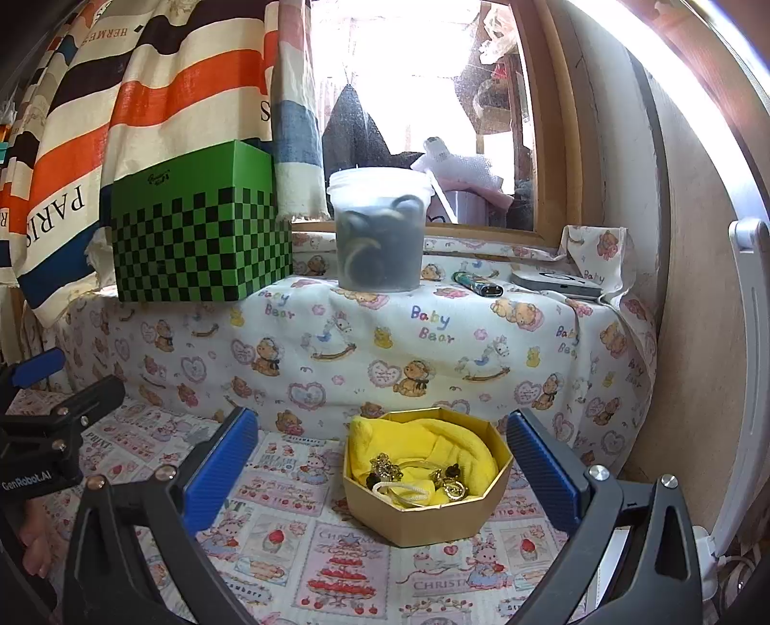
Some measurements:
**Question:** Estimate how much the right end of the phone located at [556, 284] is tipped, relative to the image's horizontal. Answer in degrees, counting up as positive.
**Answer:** -10

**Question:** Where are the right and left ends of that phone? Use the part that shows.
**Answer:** [602, 292] and [510, 276]

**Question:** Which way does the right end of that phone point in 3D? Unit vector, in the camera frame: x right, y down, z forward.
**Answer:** [0.95, 0.12, -0.27]

